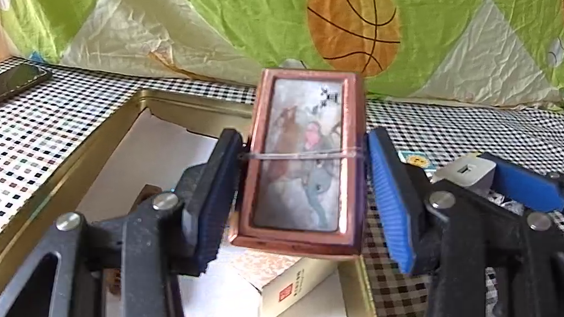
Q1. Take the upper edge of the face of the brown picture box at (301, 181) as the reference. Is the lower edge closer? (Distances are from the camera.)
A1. yes

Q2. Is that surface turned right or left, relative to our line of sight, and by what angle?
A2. 1° left

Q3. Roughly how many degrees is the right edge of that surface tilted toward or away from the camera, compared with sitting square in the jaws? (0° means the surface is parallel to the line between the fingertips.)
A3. 1° toward

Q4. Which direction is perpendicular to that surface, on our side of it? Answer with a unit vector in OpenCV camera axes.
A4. (-0.06, -0.42, -0.90)

